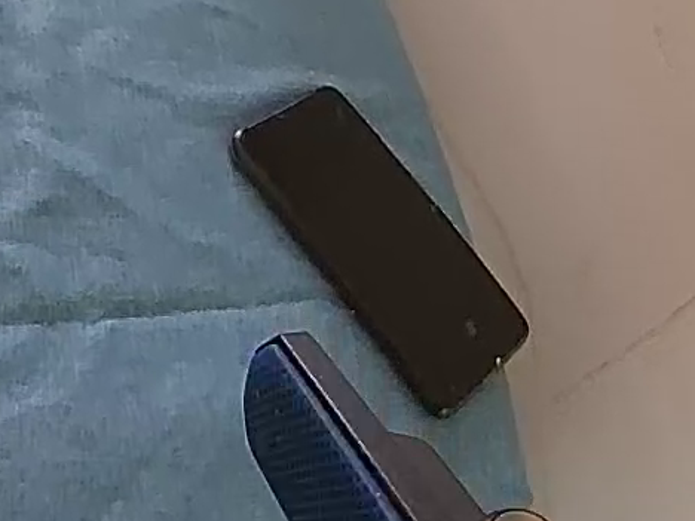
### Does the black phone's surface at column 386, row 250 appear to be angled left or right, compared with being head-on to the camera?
Right.

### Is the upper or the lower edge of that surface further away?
The upper edge.

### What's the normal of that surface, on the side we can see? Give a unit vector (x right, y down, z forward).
[0.43, -0.47, -0.77]

